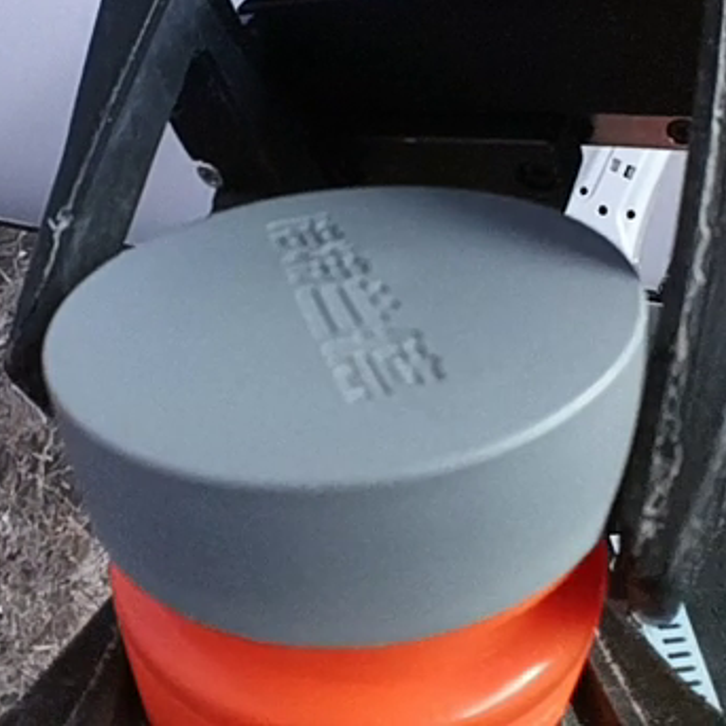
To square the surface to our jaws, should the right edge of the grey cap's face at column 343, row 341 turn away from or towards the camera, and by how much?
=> turn it 4° away from the camera
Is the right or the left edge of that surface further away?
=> the left edge
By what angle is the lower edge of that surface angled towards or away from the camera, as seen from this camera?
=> 58° towards the camera
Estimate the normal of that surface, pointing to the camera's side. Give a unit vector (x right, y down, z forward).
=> (-0.08, -0.83, -0.55)
